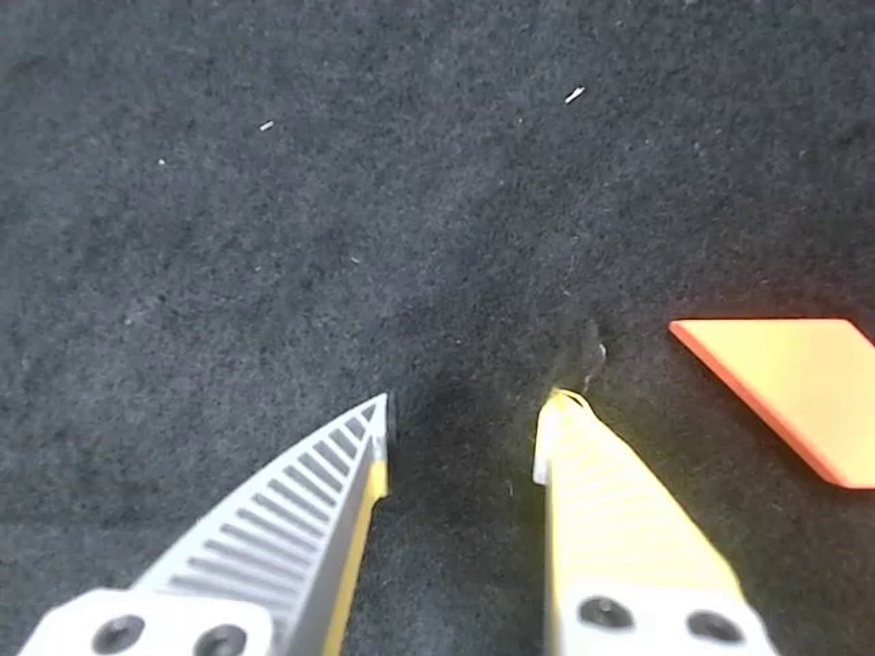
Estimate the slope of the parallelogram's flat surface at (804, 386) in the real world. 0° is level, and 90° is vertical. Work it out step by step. Normal (right, down, forward): [-0.02, -0.02, -1.00]
Up: [0.01, 0.04, -1.00]
Result: 4 degrees.
